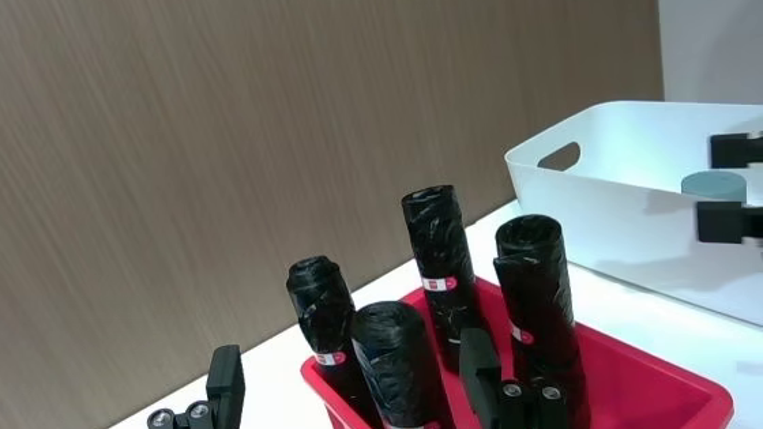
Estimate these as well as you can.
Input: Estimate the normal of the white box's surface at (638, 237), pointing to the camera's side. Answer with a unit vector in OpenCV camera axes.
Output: [-0.78, 0.49, -0.38]
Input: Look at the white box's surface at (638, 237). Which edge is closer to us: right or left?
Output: Right
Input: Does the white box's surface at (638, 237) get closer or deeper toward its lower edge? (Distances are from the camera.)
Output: Deeper
